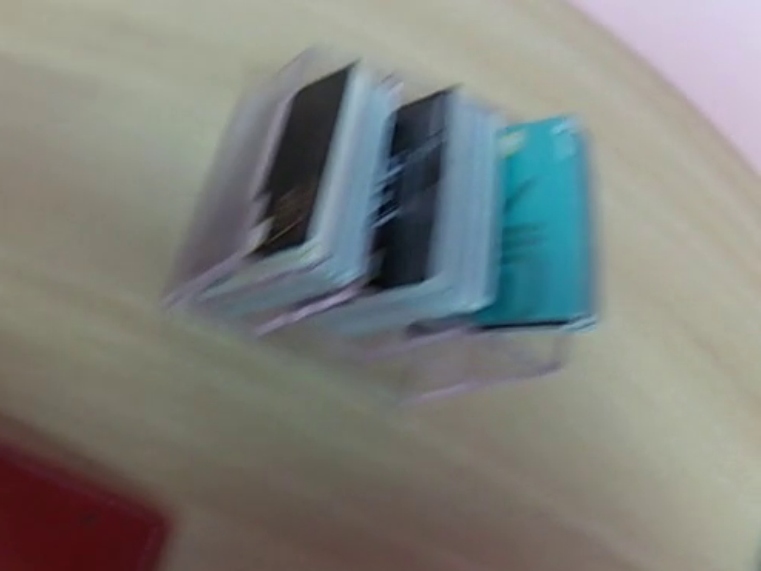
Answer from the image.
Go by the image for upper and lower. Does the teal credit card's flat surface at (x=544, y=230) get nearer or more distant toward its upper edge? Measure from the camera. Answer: More distant
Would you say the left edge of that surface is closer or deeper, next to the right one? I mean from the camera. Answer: Deeper
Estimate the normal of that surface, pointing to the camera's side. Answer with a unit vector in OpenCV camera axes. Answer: [-0.46, -0.52, -0.72]
